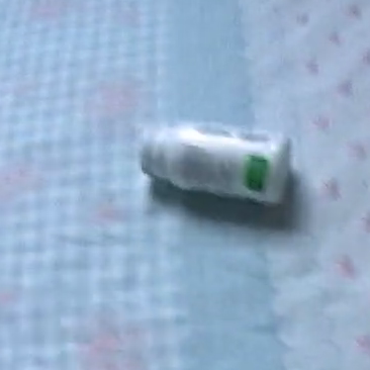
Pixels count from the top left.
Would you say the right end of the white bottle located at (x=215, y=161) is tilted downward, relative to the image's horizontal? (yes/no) Yes
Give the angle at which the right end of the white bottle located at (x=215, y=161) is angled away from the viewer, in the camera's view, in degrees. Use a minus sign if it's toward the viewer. -18
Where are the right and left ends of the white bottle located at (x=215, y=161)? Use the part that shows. (x=290, y=173) and (x=140, y=149)
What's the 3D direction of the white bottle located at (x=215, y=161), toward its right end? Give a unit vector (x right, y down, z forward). (0.93, 0.16, -0.34)
